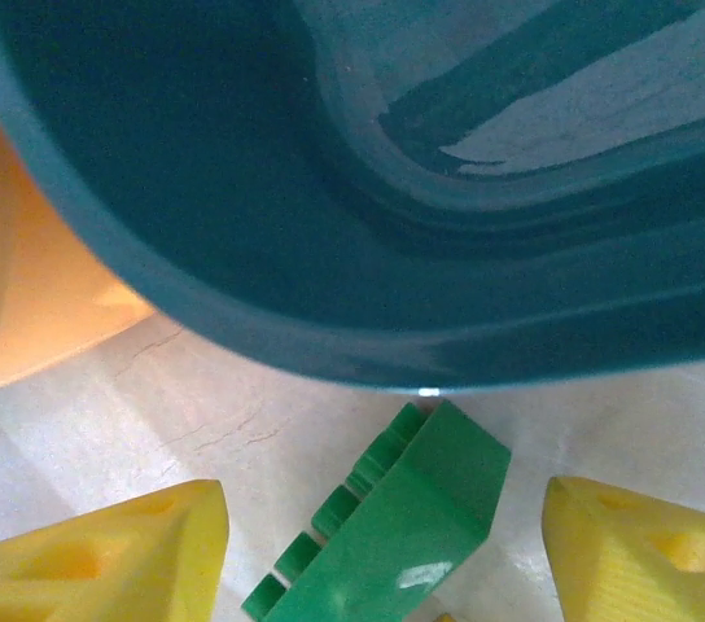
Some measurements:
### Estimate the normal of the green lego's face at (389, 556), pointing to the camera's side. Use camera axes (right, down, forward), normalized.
[-0.41, 0.17, -0.90]

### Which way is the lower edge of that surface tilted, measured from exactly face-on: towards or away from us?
away from us

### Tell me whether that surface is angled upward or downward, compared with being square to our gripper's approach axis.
upward

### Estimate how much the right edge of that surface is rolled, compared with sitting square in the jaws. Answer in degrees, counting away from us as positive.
-21

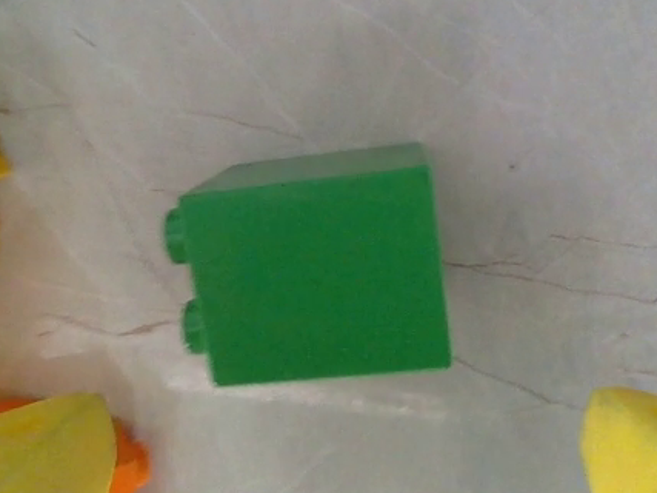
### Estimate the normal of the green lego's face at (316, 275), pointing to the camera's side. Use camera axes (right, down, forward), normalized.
[-0.10, 0.27, -0.96]

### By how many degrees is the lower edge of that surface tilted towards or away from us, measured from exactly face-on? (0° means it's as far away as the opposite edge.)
19° away from us

